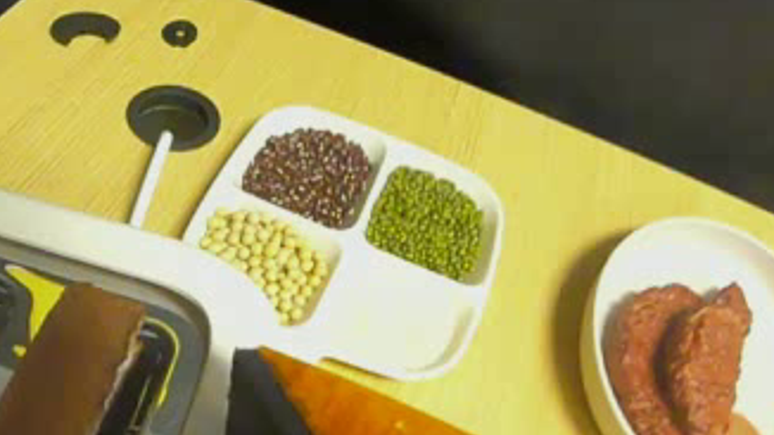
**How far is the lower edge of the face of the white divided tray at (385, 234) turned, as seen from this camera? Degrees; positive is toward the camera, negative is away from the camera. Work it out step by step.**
Normal (right, down, forward): (0.33, -0.59, -0.74)
Result: 37

